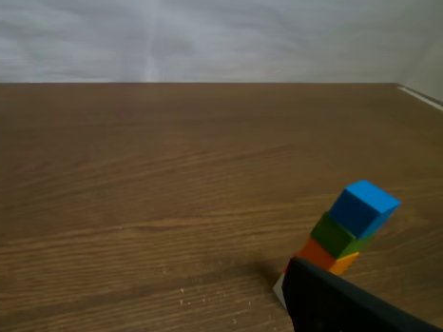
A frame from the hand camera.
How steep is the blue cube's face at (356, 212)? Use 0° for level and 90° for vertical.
89 degrees

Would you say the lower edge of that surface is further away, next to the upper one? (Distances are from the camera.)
yes

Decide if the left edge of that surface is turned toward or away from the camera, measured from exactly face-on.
away

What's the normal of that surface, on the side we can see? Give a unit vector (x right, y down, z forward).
x=-0.78, y=0.17, z=-0.60

